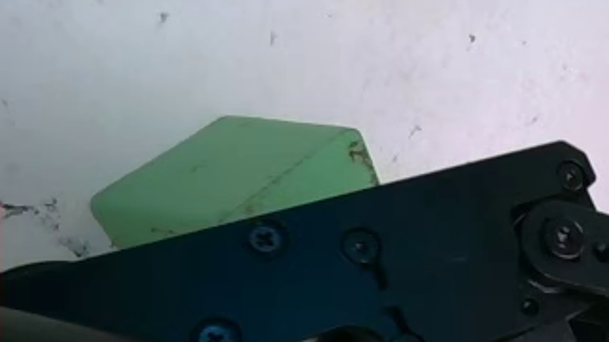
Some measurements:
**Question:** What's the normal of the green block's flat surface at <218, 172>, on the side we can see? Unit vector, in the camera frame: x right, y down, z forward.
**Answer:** (-0.37, -0.84, -0.40)

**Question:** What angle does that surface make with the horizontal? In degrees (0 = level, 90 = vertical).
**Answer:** 90 deg

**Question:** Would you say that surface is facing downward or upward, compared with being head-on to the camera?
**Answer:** up

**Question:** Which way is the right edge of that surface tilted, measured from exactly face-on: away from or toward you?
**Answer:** toward

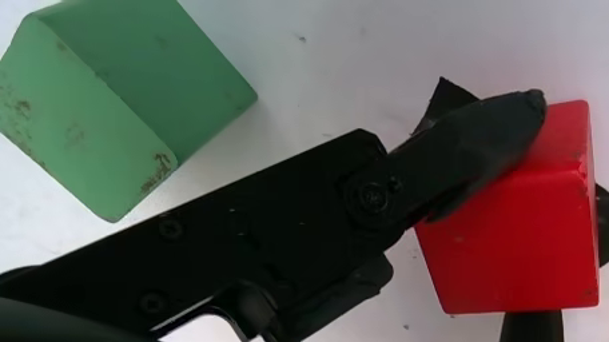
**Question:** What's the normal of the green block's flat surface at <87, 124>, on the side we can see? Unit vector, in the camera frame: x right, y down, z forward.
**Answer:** (-0.40, 0.46, -0.79)

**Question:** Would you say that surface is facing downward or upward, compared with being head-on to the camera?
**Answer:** down

